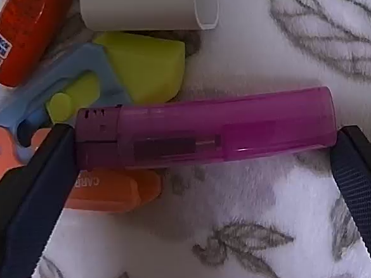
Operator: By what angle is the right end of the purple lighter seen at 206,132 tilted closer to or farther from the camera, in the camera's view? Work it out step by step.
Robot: Ends: right 336,115; left 75,141
Axis, left to right (right, down, forward): x=0.99, y=-0.10, z=-0.05
Result: 0°
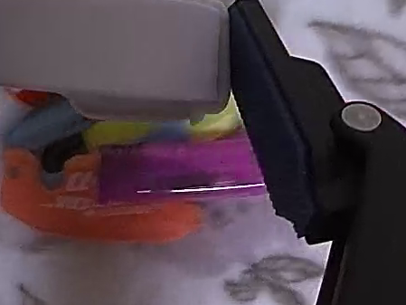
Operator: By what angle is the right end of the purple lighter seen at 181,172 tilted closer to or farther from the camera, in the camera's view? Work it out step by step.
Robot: Ends: right 264,165; left 98,174
Axis, left to right (right, down, forward): x=0.99, y=-0.05, z=0.13
Result: 5° farther
